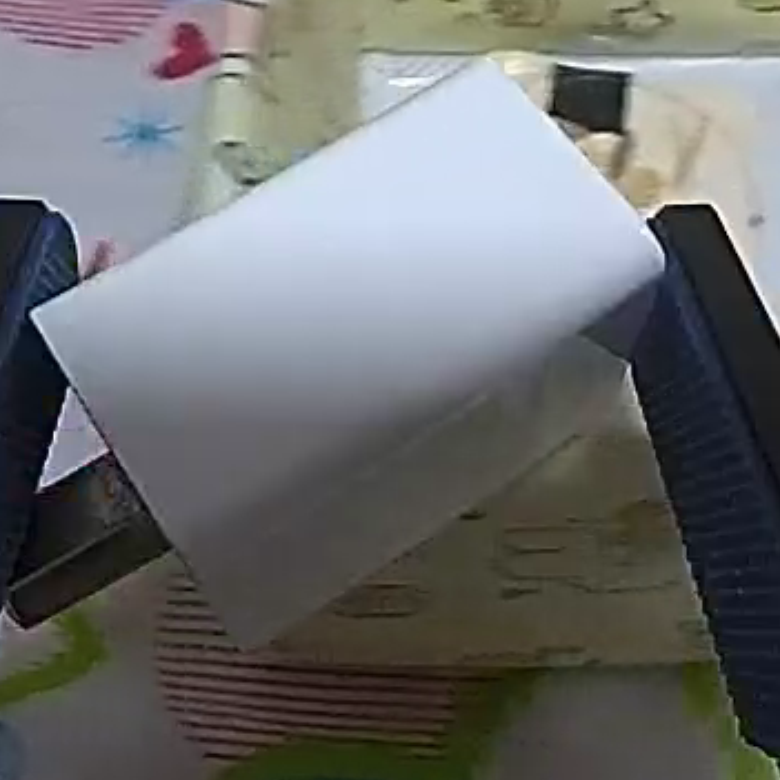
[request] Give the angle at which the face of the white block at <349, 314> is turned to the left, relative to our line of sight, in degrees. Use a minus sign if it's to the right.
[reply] 1
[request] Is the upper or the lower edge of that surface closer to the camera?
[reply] lower
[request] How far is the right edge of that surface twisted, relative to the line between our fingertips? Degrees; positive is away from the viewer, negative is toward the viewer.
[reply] -1
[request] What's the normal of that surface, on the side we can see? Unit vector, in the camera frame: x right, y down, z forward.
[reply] [0.01, -0.33, -0.94]
